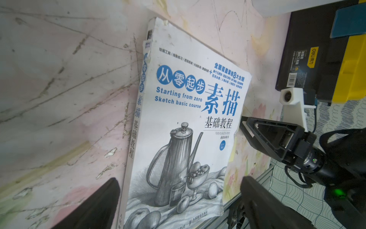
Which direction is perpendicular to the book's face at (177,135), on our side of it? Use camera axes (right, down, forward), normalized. x=0.61, y=0.20, z=-0.77
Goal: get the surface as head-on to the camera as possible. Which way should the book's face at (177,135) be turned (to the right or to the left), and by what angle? turn it left by 38°
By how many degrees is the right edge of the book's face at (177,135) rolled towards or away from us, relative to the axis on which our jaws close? away by 37°
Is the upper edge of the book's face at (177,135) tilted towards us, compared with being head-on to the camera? yes
